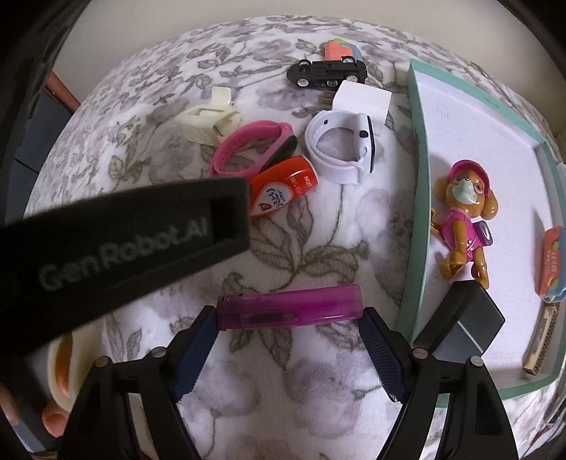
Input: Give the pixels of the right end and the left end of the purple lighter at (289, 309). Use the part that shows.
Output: (362, 301) and (216, 313)
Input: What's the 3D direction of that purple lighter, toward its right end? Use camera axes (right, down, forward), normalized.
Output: x=0.99, y=-0.10, z=-0.04
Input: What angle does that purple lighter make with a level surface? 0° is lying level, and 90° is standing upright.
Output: 5°.
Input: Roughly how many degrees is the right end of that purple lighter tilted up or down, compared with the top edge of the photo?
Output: 5° up.
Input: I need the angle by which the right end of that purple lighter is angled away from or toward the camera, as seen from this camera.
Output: 3° toward the camera.
